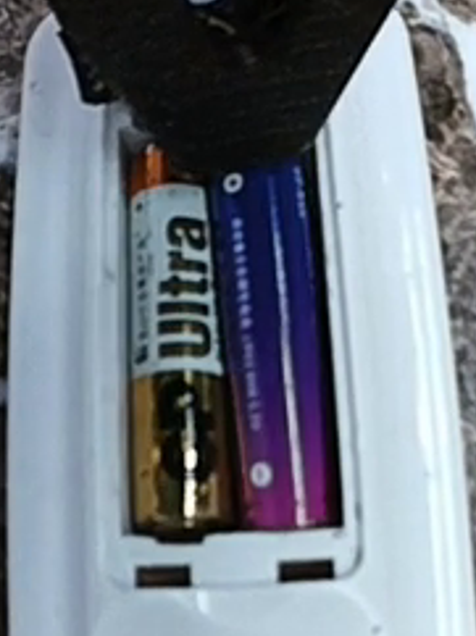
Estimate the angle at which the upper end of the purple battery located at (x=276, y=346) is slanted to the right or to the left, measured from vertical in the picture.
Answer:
left by 5°
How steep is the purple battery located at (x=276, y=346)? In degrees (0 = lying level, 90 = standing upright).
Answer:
1°
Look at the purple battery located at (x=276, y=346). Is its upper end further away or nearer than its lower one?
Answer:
further away
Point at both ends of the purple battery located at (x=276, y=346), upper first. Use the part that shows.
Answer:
(x=261, y=165) and (x=290, y=529)
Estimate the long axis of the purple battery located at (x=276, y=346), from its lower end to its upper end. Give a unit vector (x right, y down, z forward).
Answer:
(-0.06, -0.94, 0.34)
